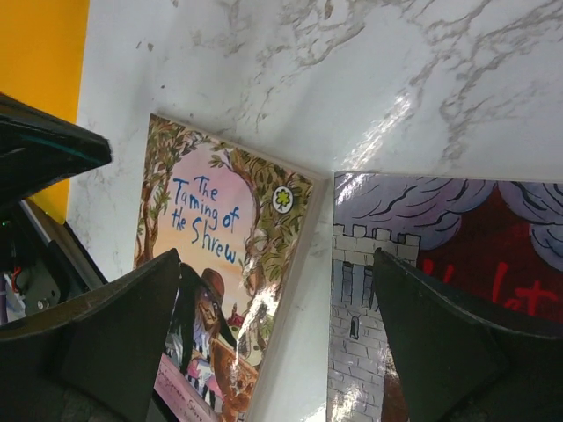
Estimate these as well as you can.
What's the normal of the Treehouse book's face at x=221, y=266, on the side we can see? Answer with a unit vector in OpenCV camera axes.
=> (-0.59, 0.09, -0.80)
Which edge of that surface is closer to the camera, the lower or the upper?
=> the upper edge
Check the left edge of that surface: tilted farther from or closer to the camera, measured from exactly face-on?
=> farther from the camera
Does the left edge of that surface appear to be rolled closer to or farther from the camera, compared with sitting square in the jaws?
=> farther from the camera
